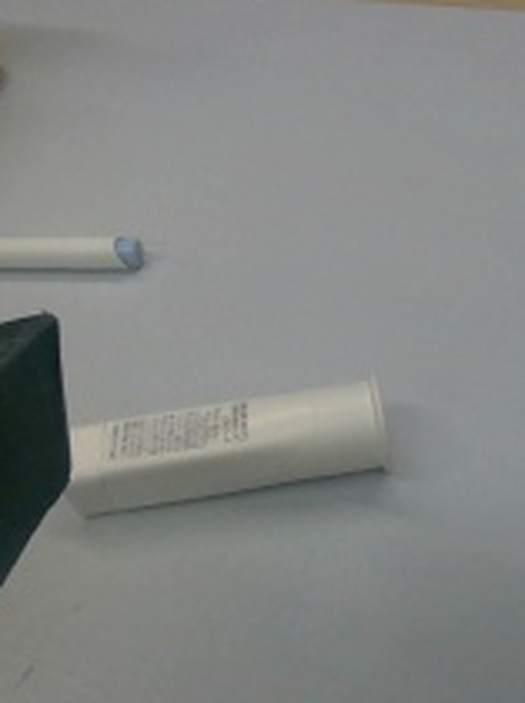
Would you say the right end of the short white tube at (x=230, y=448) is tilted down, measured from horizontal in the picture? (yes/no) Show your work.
Ends: right (x=386, y=423); left (x=66, y=474)
Result: no

